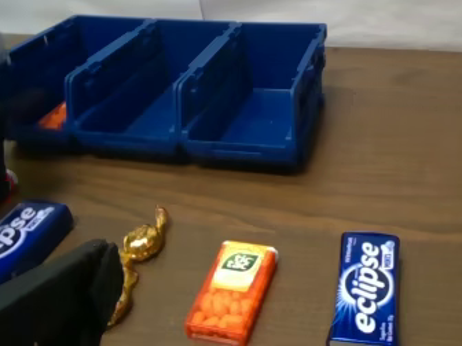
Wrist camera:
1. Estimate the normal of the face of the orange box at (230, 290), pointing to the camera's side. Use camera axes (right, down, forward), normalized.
x=-0.16, y=-0.77, z=-0.62
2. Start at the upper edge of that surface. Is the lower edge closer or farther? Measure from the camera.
Closer
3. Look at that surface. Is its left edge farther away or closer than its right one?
Farther away
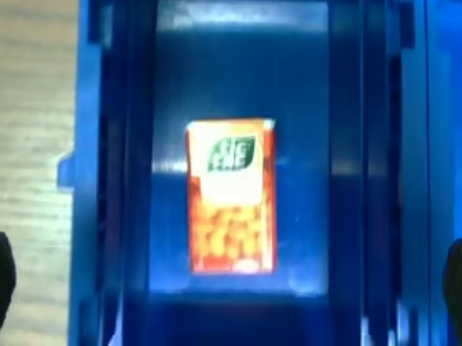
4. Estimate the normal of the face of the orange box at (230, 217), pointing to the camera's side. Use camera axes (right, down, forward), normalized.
x=-0.05, y=0.15, z=-0.99
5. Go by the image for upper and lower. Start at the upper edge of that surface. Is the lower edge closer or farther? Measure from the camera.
Farther
